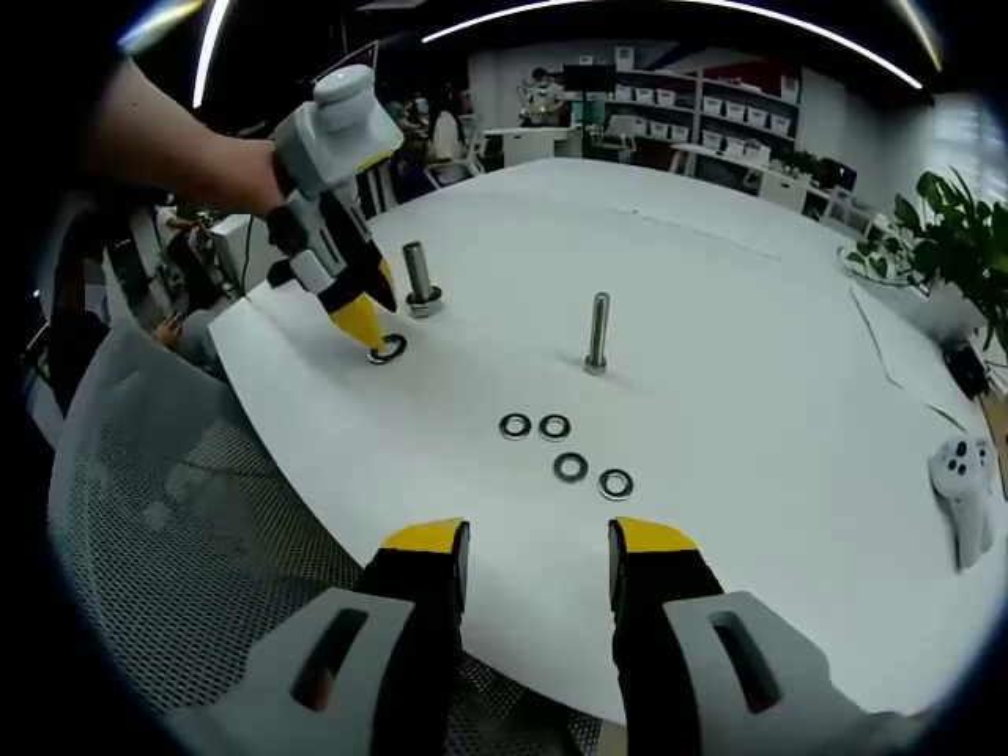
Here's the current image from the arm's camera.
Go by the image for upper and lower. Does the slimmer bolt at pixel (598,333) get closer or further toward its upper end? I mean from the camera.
closer

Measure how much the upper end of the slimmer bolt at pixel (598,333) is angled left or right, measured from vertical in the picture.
right by 6°

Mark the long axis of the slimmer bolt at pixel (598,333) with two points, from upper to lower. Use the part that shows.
(602,292) and (594,374)

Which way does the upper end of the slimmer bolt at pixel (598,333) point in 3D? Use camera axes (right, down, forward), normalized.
(-0.11, -0.69, -0.72)

